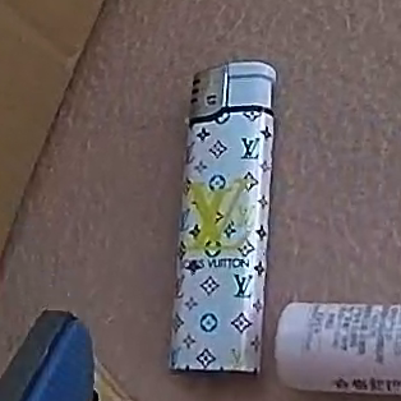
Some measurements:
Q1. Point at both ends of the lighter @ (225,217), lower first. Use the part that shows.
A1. (212,374) and (240,60)

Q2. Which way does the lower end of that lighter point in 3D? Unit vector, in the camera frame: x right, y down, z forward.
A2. x=-0.10, y=0.96, z=-0.27

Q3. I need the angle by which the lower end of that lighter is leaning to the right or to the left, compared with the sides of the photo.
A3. To the left by 5°.

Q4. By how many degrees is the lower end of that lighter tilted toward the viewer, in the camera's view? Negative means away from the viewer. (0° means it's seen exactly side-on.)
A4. 15

